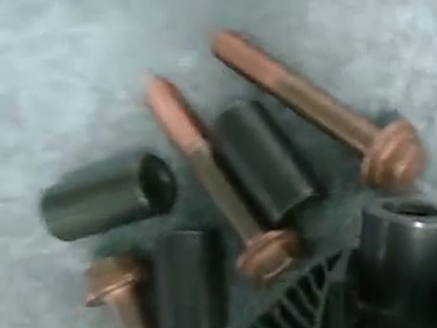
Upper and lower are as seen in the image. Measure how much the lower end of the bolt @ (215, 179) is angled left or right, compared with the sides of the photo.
33 deg right
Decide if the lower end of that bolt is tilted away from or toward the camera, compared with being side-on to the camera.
toward
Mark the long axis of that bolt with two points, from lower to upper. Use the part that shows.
(278, 275) and (148, 78)
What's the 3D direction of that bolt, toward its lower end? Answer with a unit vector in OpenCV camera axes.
(0.45, 0.72, -0.53)
